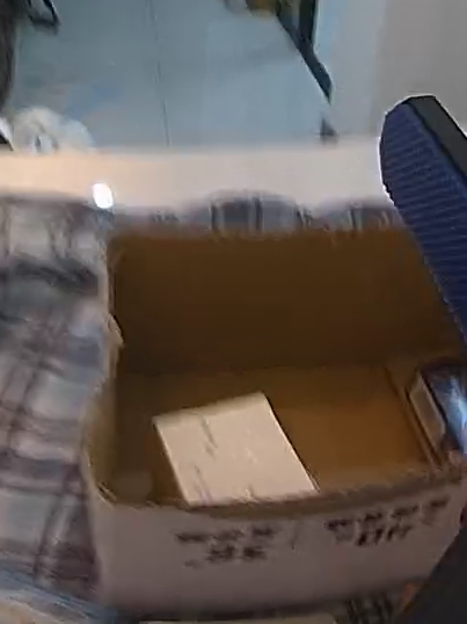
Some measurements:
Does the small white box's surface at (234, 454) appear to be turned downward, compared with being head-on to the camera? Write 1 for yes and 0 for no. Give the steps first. Normal (right, down, forward): (0.06, -0.72, -0.69)
Result: 0
